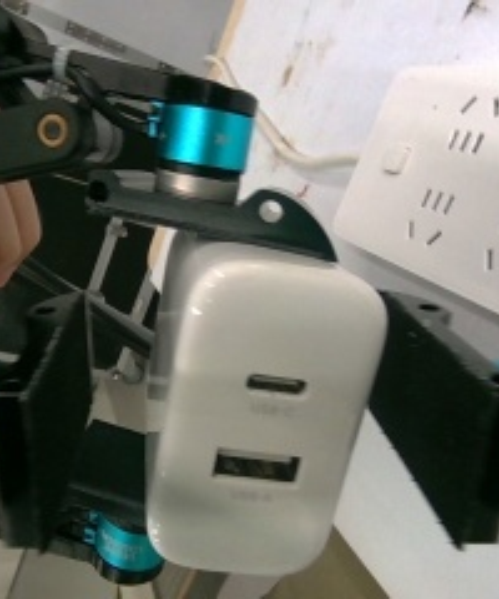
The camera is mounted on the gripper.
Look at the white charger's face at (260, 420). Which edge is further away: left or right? right
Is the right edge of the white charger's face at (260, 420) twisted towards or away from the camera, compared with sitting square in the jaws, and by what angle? 1° towards
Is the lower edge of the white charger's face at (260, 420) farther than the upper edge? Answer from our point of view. yes
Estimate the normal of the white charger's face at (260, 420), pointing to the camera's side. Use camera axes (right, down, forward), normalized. [0.12, 0.26, -0.96]
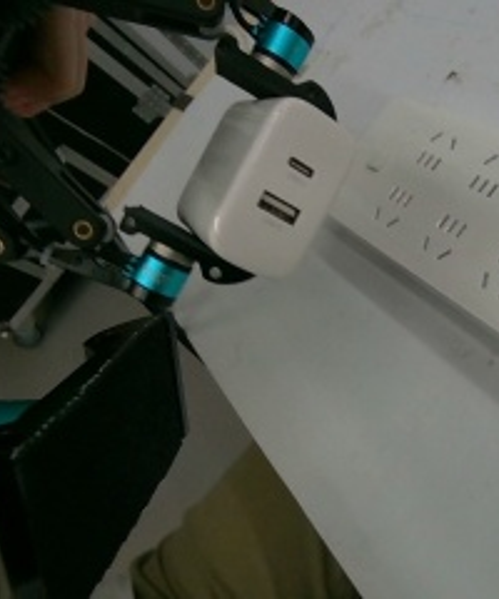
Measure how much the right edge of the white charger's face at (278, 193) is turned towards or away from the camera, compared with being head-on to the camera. 17° away
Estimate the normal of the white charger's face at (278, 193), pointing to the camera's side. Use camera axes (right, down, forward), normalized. [0.24, 0.26, -0.93]
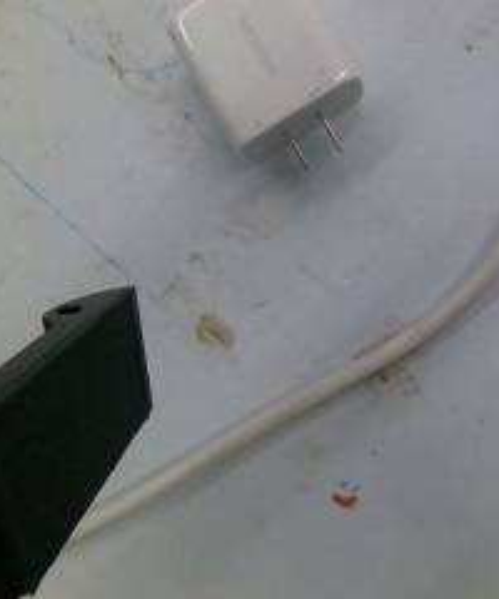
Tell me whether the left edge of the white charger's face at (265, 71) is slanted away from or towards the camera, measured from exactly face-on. away
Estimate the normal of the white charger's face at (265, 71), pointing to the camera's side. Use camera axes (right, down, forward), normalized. [-0.26, 0.04, -0.97]
